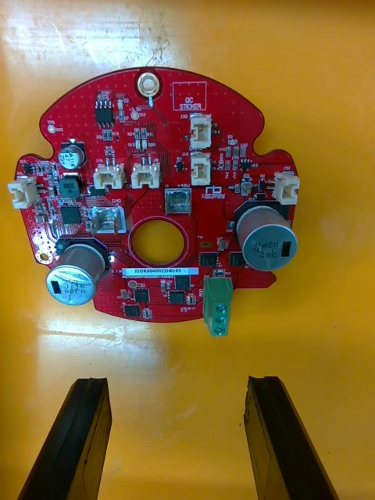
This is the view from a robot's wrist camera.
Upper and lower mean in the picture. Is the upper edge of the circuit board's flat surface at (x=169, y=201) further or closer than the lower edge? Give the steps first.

Normal (right, down, forward): x=0.03, y=0.51, z=-0.86
Result: Closer.

